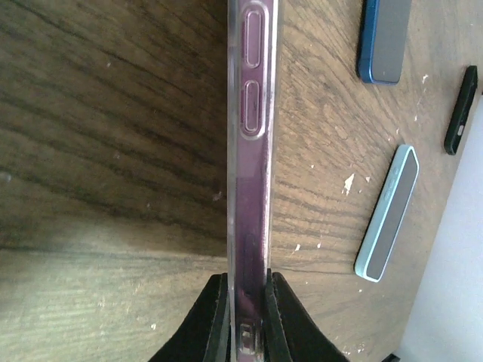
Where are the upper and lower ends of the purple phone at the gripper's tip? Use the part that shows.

(x=252, y=0) and (x=246, y=361)

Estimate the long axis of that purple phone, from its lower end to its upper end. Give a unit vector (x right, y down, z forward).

[0.01, -0.98, -0.19]

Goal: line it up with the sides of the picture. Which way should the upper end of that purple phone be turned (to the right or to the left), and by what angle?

turn it left by 1°

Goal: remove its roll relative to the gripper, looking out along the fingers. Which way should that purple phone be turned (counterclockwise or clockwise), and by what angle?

turn it CCW by 2°

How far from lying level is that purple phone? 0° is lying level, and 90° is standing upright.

5°

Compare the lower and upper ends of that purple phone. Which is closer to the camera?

upper

